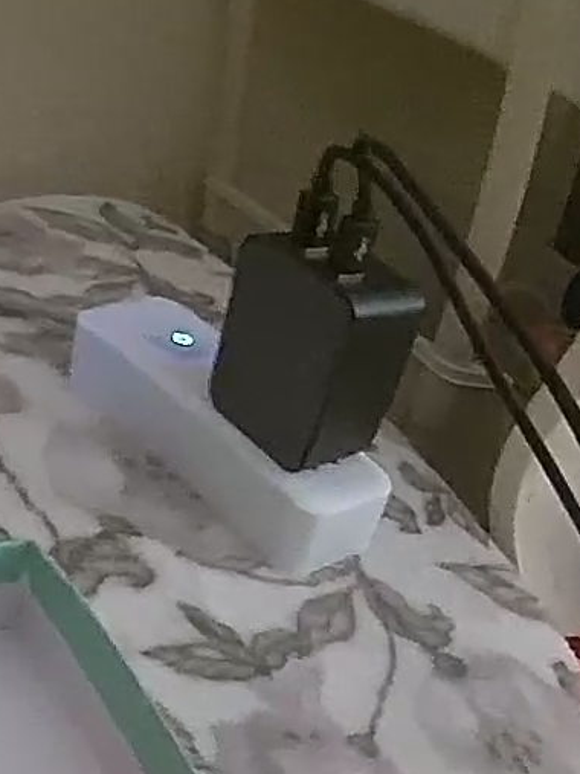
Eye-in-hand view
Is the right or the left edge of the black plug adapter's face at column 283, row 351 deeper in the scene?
the left edge
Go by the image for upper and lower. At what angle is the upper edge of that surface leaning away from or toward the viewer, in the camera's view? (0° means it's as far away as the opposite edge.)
15 degrees toward the viewer
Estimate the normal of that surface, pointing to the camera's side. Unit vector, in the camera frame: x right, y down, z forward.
(-0.63, 0.22, -0.75)
